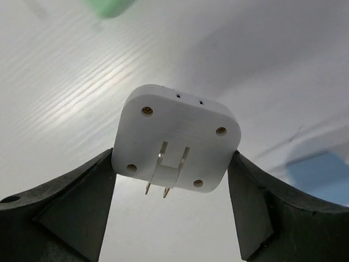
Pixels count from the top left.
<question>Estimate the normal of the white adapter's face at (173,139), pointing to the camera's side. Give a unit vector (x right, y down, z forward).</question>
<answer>(0.02, 0.50, -0.87)</answer>
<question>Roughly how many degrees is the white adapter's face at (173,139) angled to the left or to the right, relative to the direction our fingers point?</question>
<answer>right by 3°</answer>
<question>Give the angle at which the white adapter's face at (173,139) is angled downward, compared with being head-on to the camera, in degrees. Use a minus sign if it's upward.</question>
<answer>32</answer>
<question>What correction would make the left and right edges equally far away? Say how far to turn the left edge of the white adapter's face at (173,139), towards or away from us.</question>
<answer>turn it away from us by 1°</answer>
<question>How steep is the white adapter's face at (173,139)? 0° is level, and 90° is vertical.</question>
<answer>8°</answer>
